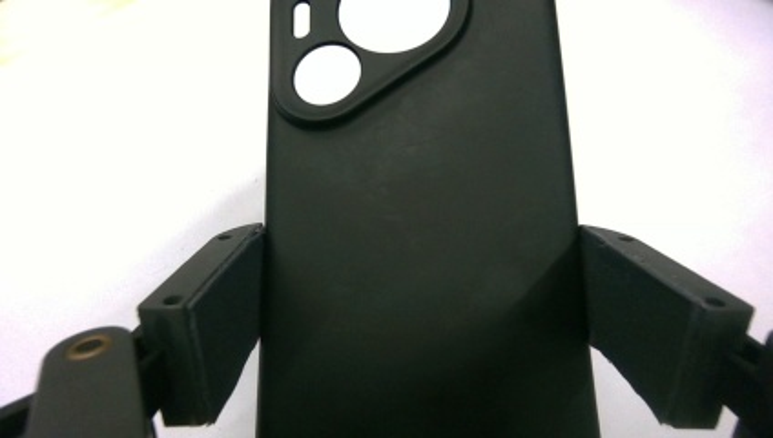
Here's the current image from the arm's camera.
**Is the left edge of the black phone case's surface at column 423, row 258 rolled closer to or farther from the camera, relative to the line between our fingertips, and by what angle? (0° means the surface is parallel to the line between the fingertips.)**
6° farther from the camera

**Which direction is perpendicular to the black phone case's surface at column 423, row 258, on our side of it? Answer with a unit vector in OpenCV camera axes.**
(-0.10, -0.16, -0.98)

